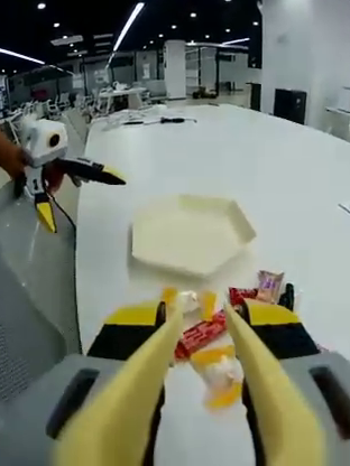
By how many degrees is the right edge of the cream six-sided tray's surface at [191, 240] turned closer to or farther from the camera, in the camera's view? 3 degrees closer to the camera
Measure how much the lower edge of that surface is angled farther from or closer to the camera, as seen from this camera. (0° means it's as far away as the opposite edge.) 49 degrees closer to the camera
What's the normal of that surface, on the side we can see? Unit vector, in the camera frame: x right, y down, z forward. [-0.08, -0.78, -0.62]
